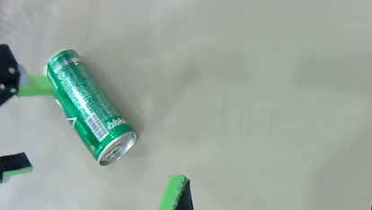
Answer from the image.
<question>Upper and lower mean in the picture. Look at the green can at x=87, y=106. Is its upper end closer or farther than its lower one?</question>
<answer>farther</answer>
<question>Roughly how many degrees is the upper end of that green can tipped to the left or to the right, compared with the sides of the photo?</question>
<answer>left by 32°</answer>
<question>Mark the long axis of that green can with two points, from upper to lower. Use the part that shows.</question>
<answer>x=56, y=54 and x=121, y=157</answer>
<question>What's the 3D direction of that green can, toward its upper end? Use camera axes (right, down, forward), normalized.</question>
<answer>x=-0.61, y=-0.74, z=0.29</answer>
